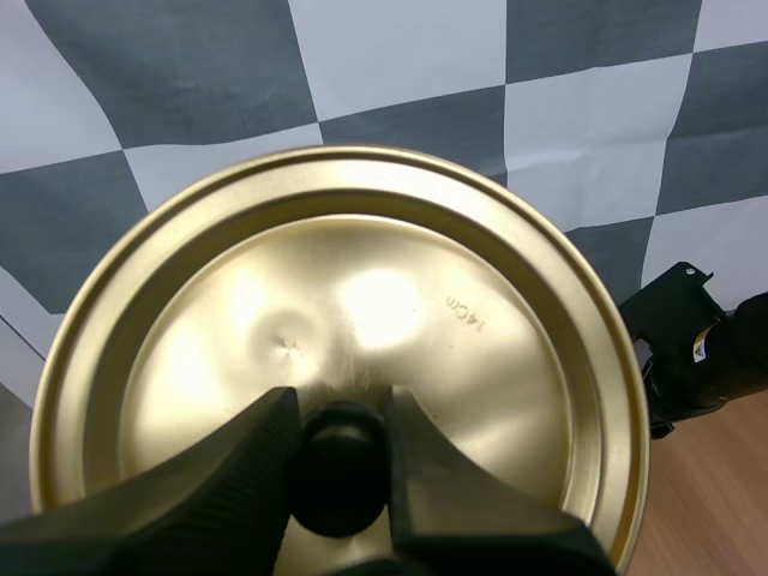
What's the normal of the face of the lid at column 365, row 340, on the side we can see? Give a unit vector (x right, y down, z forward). x=0.02, y=-0.10, z=-0.99
